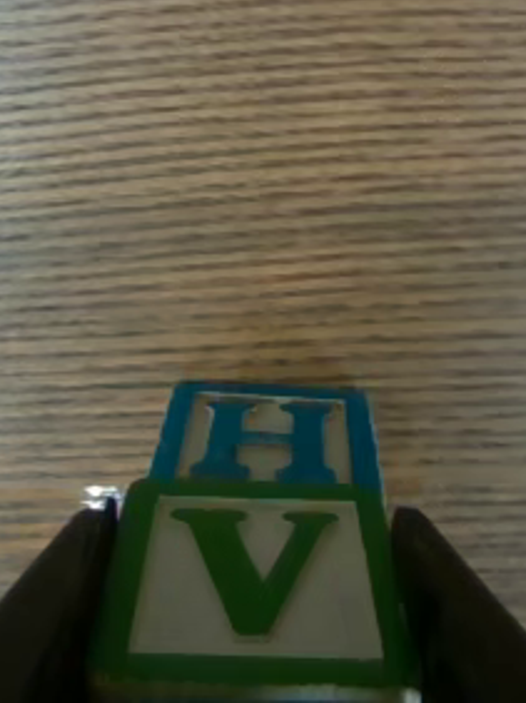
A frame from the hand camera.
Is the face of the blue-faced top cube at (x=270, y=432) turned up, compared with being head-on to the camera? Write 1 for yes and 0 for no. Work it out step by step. Normal (right, down, forward): [0.03, -0.88, -0.47]
Result: 1
